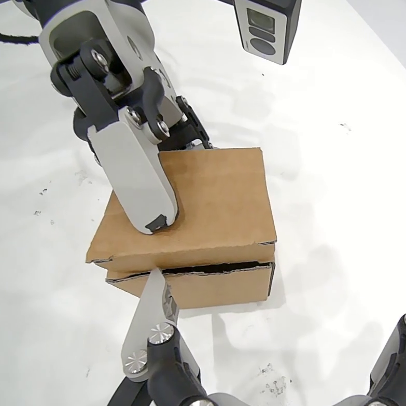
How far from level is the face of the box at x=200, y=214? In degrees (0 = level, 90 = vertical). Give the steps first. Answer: Normal (right, down, forward): (-0.26, -0.66, -0.70)
Up: (-0.21, -0.48, -0.85)
Result: 14 degrees
